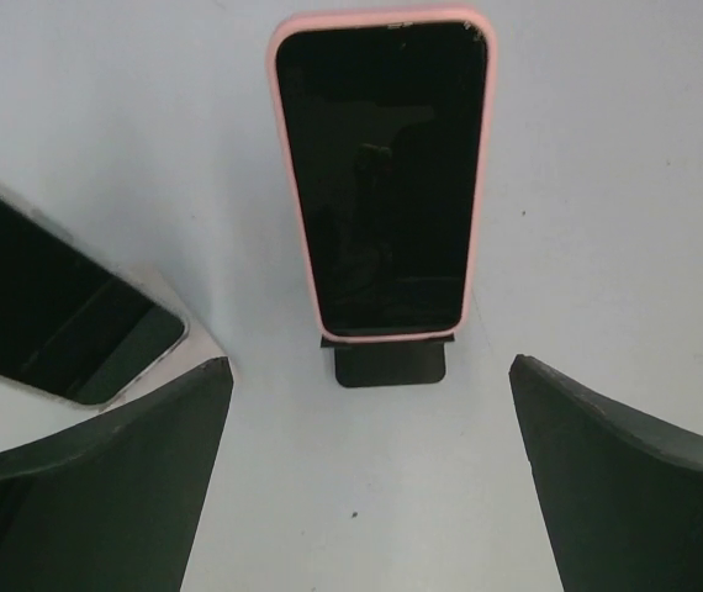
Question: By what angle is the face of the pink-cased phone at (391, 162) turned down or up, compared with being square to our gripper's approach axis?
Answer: Up by 5 degrees

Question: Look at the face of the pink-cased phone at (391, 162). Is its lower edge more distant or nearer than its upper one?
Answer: More distant

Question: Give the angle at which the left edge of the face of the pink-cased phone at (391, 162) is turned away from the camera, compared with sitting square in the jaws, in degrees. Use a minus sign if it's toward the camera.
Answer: 0

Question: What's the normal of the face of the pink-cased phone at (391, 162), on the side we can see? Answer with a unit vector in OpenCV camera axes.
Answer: x=-0.03, y=0.70, z=-0.71

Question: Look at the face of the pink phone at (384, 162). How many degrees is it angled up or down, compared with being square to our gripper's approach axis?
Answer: Up by 5 degrees

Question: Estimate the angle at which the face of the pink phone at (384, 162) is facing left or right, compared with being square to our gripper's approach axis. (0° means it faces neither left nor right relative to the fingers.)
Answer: 0 degrees

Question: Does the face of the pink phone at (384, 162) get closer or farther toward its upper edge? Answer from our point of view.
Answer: Closer

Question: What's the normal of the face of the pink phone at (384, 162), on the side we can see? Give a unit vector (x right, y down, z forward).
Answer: x=-0.03, y=0.70, z=-0.71

